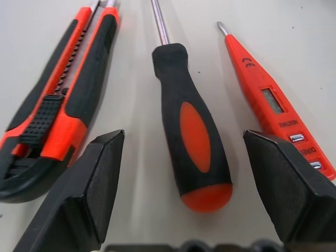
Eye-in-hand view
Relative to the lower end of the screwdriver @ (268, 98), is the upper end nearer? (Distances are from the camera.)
nope

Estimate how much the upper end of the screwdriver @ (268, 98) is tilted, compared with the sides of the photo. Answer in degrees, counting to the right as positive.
-35

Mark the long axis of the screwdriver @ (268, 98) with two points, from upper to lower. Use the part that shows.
(215, 24) and (326, 181)

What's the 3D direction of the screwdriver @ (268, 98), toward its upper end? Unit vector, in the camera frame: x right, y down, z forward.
(-0.25, -0.80, 0.54)

